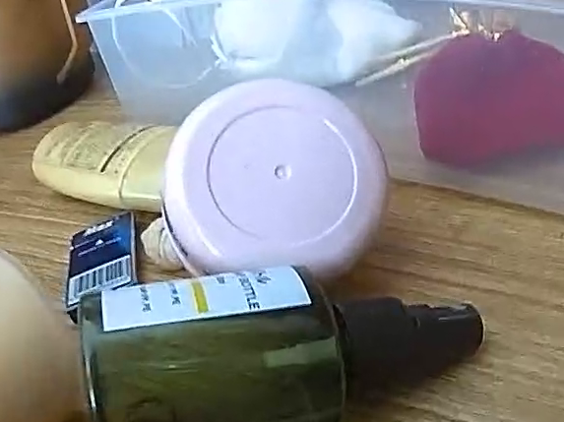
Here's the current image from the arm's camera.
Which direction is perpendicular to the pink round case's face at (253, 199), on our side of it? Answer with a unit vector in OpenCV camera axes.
x=0.14, y=-0.34, z=-0.93
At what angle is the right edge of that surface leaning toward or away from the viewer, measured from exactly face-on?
6 deg away
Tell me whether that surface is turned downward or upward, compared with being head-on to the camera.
up
